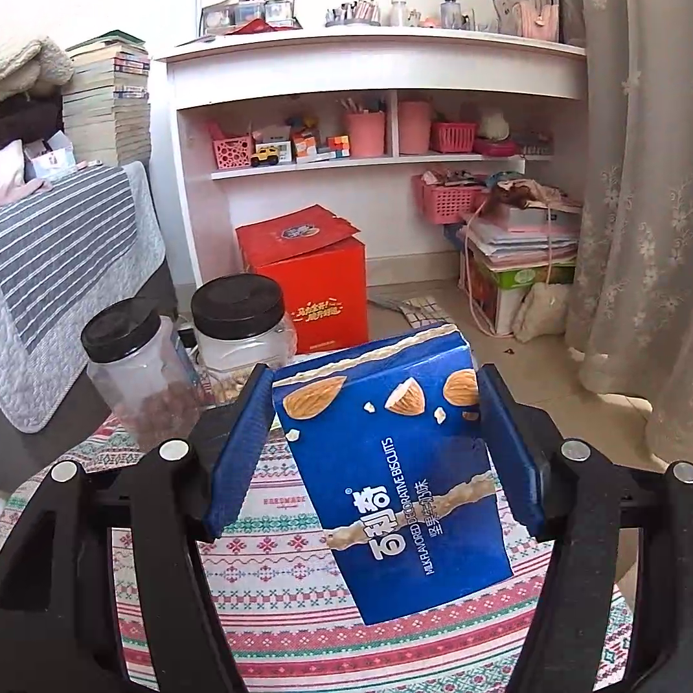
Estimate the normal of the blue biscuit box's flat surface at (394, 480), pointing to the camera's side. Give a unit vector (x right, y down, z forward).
(0.06, 0.08, -0.99)

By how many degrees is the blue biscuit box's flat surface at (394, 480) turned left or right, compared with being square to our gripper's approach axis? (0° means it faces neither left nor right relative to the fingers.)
Right by 8 degrees.

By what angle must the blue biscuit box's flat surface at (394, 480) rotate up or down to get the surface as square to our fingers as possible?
Turn it down by 20 degrees.

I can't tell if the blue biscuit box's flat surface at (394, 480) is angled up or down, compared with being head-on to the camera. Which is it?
Down.

